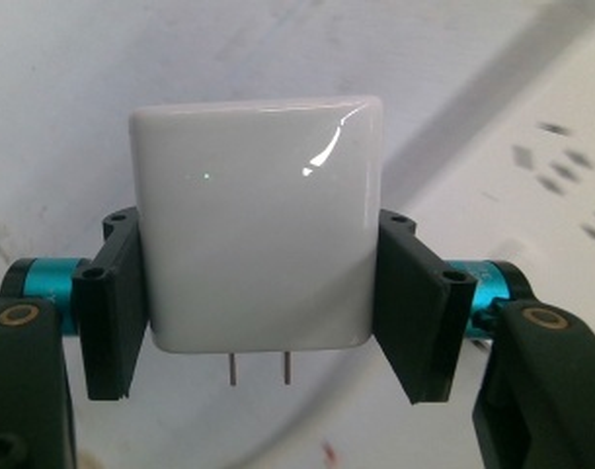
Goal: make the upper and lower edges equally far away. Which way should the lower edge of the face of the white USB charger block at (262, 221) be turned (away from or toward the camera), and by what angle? turn it toward the camera by 15 degrees
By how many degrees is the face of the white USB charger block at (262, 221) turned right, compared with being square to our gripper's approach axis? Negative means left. -1
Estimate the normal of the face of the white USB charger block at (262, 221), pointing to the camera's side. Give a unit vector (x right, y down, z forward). x=0.16, y=0.28, z=-0.95
